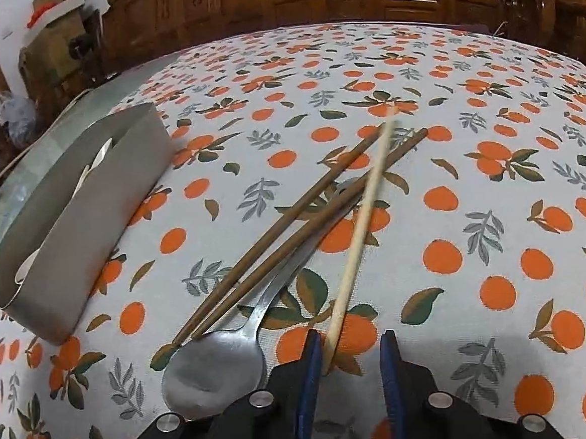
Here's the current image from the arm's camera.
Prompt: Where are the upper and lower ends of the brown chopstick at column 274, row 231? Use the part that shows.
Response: column 384, row 126 and column 174, row 345

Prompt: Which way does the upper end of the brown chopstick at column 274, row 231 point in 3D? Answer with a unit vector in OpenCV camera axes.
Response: (0.64, -0.65, 0.41)

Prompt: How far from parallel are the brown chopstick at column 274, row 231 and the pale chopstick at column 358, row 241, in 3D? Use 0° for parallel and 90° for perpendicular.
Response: 21 degrees

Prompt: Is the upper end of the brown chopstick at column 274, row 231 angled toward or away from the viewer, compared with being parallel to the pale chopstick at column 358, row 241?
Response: toward the viewer

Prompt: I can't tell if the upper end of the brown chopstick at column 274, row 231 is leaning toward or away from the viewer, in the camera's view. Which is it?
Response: away from the viewer

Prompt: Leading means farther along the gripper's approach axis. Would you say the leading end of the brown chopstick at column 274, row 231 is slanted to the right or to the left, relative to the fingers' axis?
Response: to the right

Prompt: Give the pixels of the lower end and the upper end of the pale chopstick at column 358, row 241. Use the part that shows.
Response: column 323, row 373 and column 393, row 110

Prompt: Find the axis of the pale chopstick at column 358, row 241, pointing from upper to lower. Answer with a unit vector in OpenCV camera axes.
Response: (-0.32, 0.75, -0.58)

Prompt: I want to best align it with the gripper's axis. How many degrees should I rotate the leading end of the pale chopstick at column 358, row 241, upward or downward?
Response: turn it downward by 43 degrees

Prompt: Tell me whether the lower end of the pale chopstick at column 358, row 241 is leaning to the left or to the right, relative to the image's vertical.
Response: to the left

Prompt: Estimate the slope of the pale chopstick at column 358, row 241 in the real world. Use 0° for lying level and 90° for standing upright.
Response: 1 degree

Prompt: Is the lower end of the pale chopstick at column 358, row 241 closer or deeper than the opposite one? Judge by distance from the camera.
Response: closer

